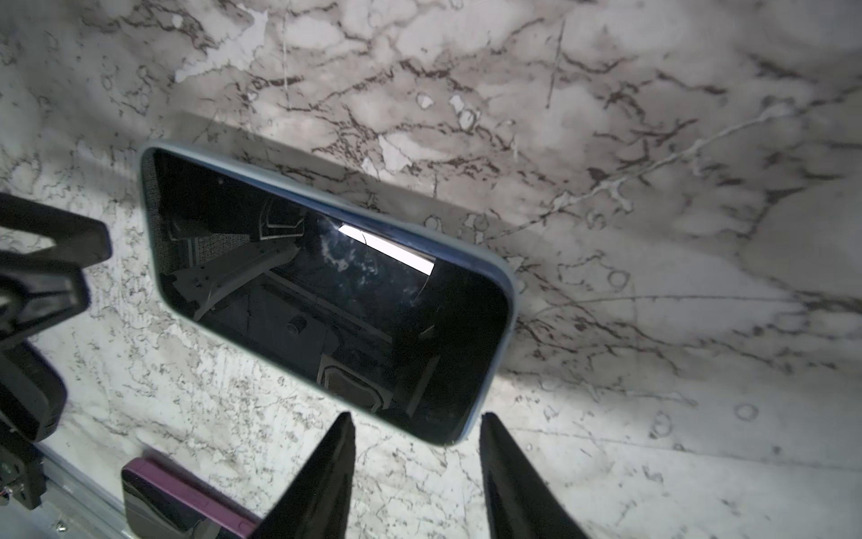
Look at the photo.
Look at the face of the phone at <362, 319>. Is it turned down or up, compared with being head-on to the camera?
Down.

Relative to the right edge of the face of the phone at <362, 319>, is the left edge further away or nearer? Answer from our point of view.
Further away.

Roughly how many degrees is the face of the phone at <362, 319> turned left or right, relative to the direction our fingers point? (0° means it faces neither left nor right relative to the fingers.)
Left by 16°.

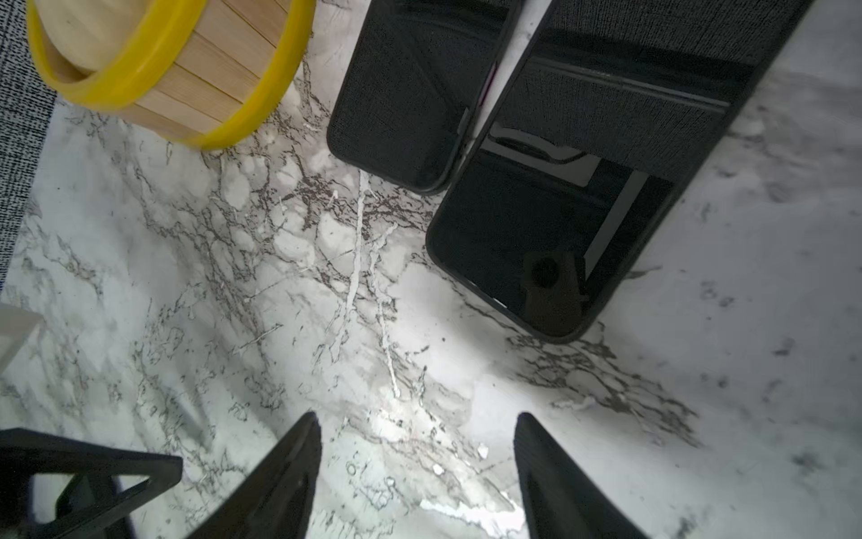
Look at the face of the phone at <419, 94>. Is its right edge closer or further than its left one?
Closer.

